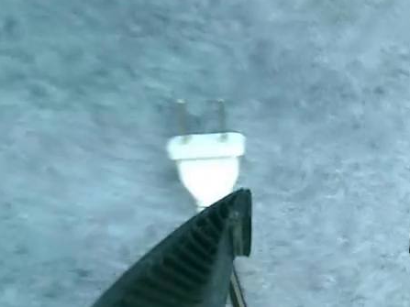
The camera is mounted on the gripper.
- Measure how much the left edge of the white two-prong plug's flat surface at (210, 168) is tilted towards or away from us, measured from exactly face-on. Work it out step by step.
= Normal (right, down, forward): x=-0.05, y=0.29, z=-0.96
Result: Away from us by 2 degrees
